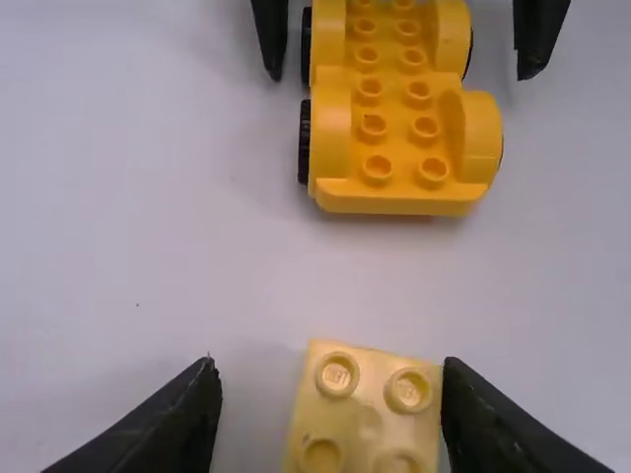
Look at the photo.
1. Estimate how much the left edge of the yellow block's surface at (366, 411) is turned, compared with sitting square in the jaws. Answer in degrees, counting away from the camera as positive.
-2
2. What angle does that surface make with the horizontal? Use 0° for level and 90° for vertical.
3 deg.
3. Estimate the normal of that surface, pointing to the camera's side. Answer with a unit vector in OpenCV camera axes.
[0.01, -0.43, -0.90]
